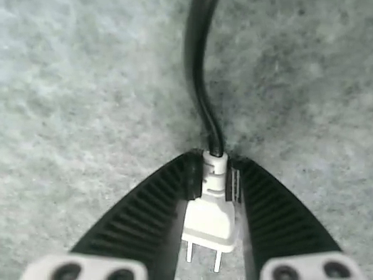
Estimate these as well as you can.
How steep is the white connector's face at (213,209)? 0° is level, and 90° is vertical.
17°
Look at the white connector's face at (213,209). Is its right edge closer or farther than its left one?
closer
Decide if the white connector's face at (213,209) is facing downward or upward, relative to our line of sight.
down
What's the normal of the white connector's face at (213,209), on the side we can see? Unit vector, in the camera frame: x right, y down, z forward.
x=-0.25, y=0.45, z=-0.86
